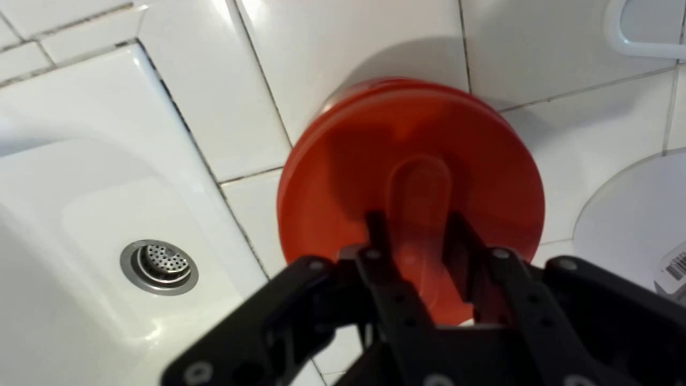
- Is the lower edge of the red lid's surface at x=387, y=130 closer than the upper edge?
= No.
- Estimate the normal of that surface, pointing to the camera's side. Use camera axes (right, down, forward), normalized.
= (0.03, 0.40, -0.91)
